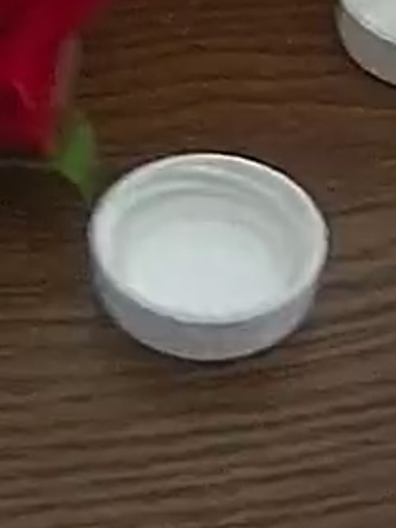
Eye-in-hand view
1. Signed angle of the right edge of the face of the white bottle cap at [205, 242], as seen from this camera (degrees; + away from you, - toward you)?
0
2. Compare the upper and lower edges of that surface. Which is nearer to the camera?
Lower.
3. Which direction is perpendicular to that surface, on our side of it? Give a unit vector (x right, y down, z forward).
[0.00, -0.58, -0.81]
